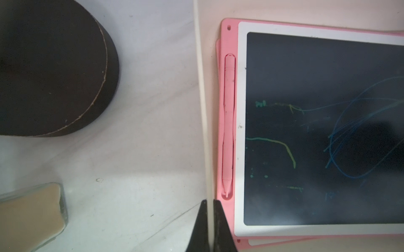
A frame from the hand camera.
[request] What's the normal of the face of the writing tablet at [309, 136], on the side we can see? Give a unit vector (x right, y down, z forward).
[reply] (0.03, -0.03, -1.00)
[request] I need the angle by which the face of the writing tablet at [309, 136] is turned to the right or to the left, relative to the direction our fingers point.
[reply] 5° right
